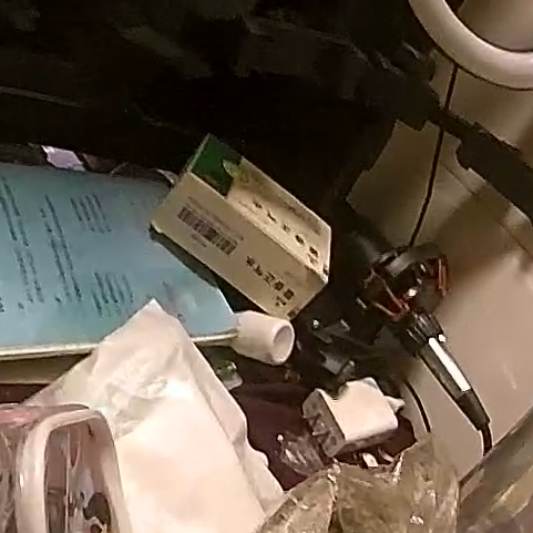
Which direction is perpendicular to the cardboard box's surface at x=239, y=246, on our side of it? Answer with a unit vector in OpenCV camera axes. [-0.12, 0.45, -0.88]
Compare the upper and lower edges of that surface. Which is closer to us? The upper edge.
